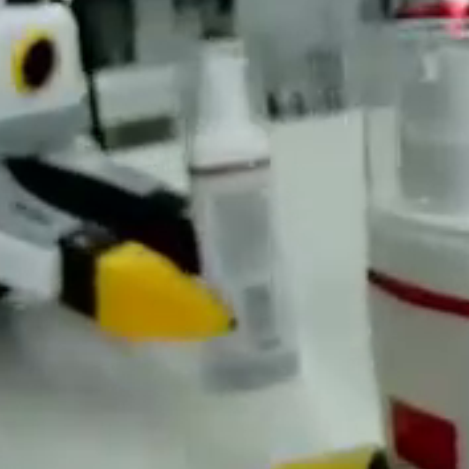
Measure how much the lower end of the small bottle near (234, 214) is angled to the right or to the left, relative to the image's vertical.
9 degrees right
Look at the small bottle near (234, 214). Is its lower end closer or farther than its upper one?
farther
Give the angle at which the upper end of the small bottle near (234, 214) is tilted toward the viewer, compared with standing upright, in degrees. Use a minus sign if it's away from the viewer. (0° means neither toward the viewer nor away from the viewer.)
-2
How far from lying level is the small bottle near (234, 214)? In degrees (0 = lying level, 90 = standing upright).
88 degrees
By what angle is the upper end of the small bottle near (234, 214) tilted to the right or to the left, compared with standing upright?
1 degree left
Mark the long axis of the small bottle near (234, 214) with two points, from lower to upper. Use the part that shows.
(269, 385) and (215, 40)
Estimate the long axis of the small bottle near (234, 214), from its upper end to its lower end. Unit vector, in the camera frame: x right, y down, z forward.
x=0.16, y=0.94, z=0.30
